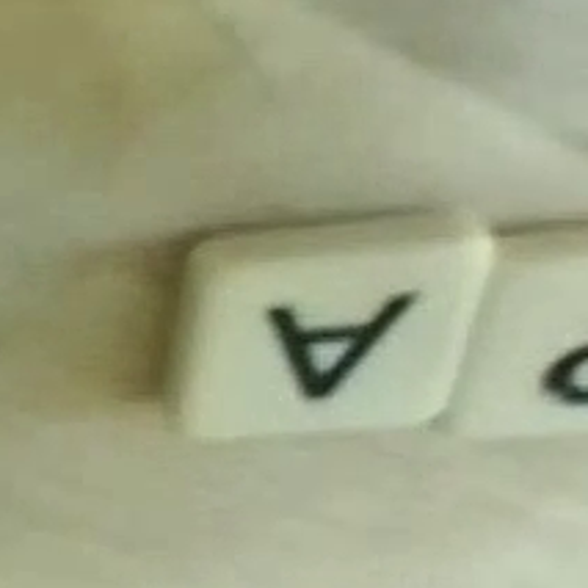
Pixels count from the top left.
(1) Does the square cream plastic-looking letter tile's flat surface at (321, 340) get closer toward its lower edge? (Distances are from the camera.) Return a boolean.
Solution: false
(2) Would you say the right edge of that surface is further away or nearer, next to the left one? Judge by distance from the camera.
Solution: further away
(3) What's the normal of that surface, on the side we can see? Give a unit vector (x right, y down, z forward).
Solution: [0.36, 0.63, -0.69]
